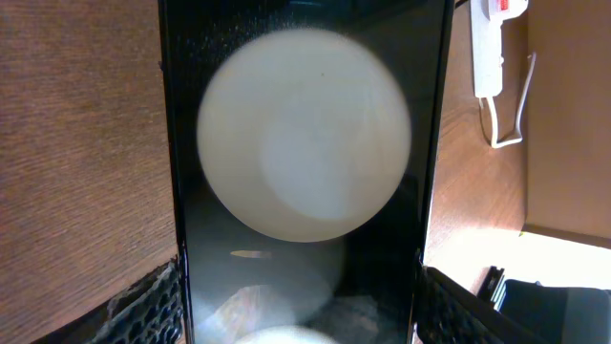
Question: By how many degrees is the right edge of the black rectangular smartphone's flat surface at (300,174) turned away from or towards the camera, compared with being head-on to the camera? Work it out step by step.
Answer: Normal (right, down, forward): [0.07, 0.21, -0.98]
Result: 3° away

